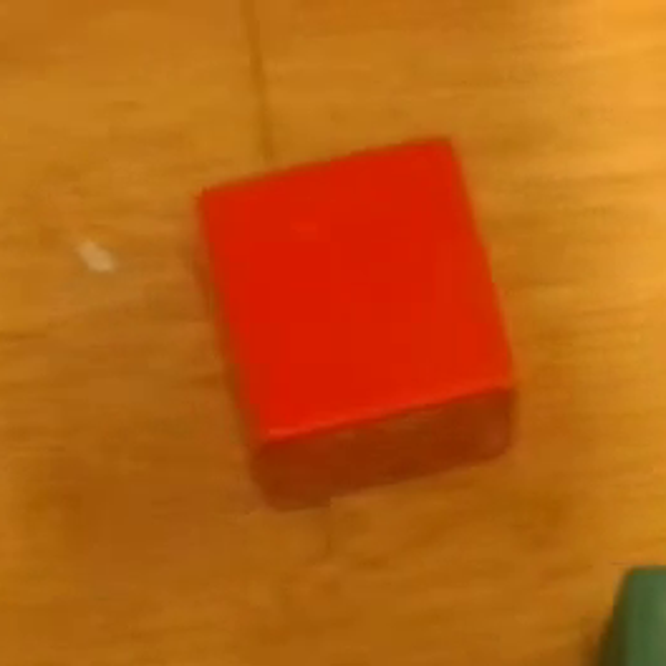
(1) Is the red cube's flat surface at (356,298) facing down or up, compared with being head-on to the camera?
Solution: Up
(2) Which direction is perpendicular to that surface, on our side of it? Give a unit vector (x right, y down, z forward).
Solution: [-0.01, -0.37, -0.93]
